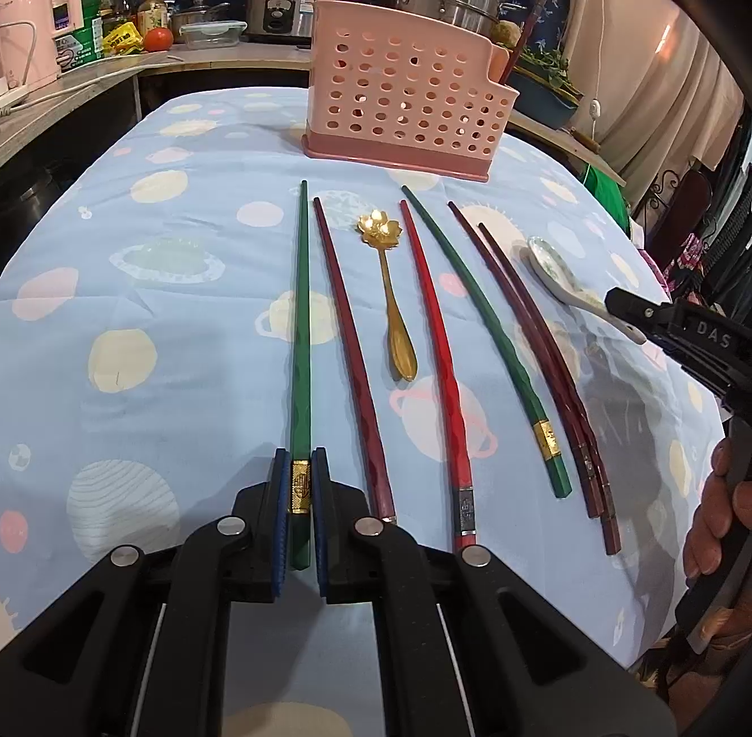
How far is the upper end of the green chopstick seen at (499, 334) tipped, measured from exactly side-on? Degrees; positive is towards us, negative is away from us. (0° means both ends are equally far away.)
-30
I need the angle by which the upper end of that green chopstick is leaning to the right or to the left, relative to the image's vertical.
28° left
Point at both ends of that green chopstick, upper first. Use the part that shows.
(402, 186) and (565, 497)
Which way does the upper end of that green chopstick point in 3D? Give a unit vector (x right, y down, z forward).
(-0.28, -0.85, 0.45)
